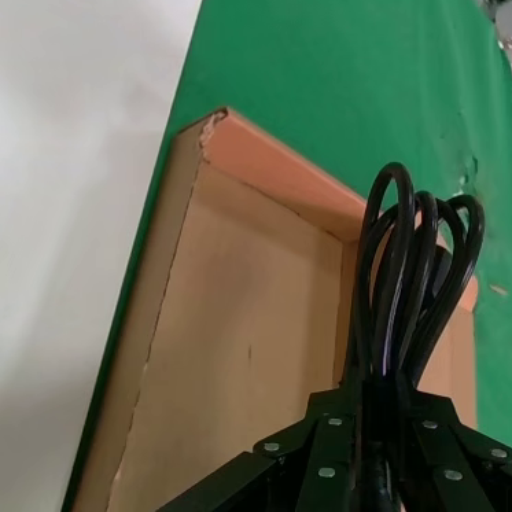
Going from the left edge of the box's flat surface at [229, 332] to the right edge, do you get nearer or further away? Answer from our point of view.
further away
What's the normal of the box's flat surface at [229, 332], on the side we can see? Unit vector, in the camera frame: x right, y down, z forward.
x=0.69, y=-0.17, z=-0.71
